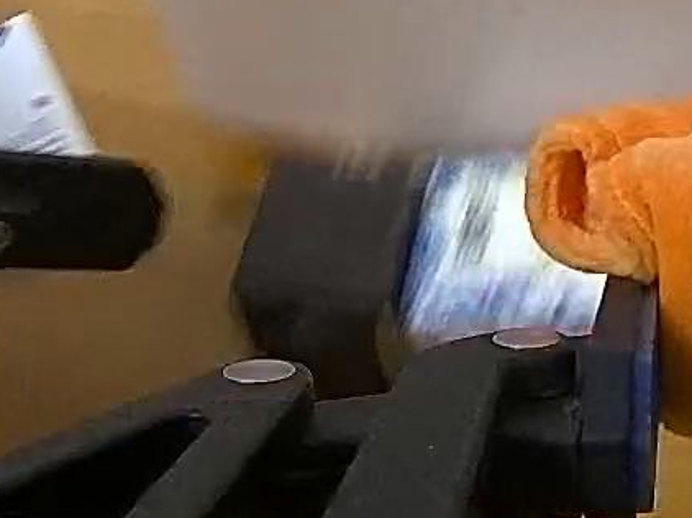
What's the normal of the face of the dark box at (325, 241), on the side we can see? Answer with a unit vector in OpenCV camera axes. [-0.21, -0.68, -0.70]
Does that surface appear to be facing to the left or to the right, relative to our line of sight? Left
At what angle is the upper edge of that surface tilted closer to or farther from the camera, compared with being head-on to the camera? 45° farther
